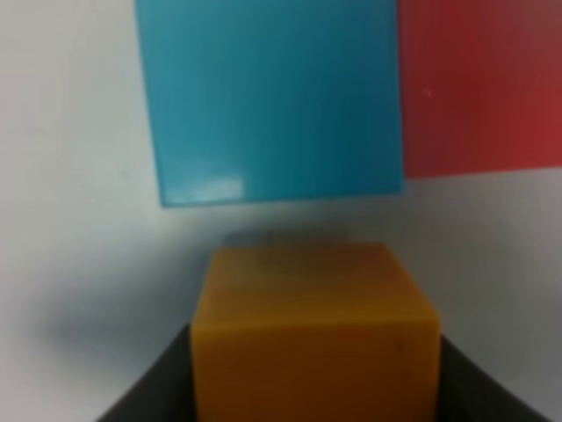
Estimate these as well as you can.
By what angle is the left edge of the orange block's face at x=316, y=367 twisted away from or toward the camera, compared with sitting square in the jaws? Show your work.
Normal (right, down, forward): (0.04, 0.24, -0.97)
Line between the fingertips: (1.00, 0.01, 0.03)
Result: 1 deg toward the camera

